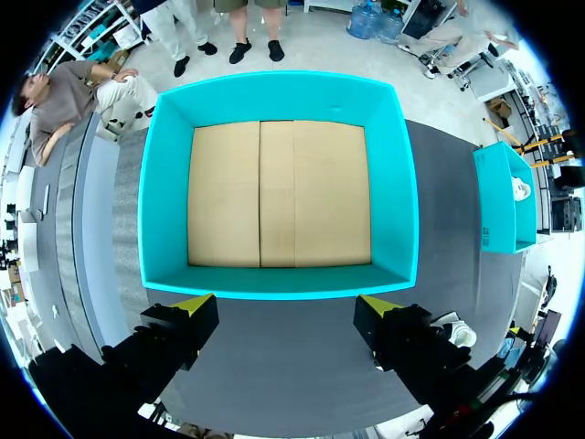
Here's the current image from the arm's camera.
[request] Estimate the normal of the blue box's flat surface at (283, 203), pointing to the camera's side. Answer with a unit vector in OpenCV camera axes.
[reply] x=0.05, y=-0.03, z=-1.00
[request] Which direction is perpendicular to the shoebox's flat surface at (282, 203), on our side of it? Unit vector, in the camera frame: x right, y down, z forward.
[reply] x=0.05, y=-0.03, z=-1.00
